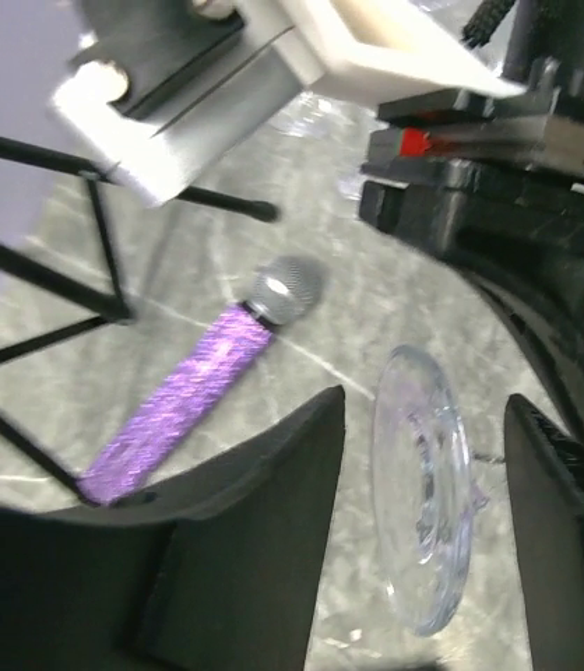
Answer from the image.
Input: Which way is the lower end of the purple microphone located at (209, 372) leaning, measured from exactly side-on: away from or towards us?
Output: away
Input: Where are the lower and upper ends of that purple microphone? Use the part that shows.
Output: (95, 502) and (307, 260)
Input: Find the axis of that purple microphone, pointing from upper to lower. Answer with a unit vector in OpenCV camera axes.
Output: [-0.64, 0.75, 0.15]
